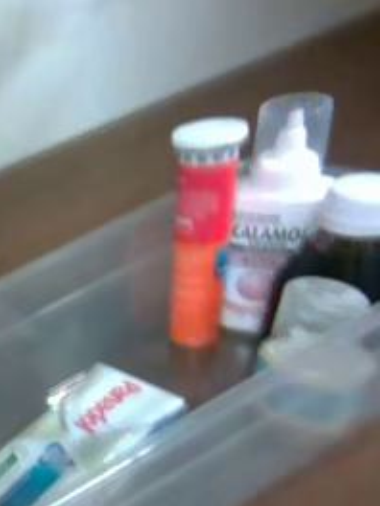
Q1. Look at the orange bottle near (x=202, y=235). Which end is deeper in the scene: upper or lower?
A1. lower

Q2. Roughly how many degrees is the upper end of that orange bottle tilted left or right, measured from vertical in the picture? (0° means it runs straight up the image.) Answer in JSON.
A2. {"direction": "right", "degrees": 5}

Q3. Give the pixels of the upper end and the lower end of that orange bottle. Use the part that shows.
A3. (x=212, y=118) and (x=193, y=346)

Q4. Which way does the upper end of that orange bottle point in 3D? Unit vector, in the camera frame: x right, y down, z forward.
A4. (0.03, -0.87, -0.49)

